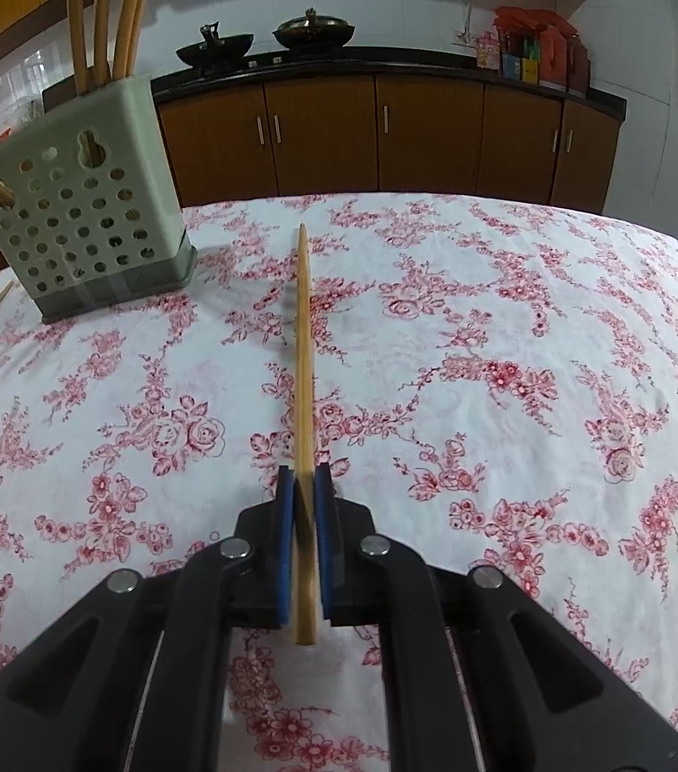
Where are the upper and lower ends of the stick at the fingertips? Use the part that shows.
<302, 224> and <306, 645>
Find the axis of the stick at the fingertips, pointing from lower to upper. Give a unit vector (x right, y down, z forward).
[-0.07, -0.77, 0.64]
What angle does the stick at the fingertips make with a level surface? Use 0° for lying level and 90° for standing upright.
0°
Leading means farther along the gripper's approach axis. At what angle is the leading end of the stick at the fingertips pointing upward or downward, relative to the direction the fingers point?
upward by 36°
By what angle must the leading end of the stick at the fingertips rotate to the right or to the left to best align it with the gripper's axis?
0°
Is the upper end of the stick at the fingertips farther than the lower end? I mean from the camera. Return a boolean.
true
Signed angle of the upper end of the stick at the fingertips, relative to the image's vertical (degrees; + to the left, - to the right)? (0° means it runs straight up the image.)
0
